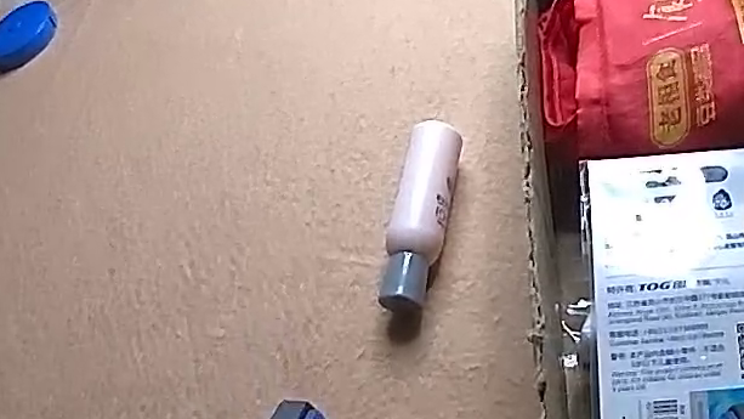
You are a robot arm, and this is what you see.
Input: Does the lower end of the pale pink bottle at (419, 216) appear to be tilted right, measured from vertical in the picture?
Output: No.
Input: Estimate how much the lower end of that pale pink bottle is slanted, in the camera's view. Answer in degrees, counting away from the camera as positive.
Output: -27
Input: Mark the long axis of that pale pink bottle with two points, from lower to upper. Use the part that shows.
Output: (399, 313) and (439, 121)
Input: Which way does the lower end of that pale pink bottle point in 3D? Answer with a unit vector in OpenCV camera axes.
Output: x=-0.21, y=0.87, z=-0.44
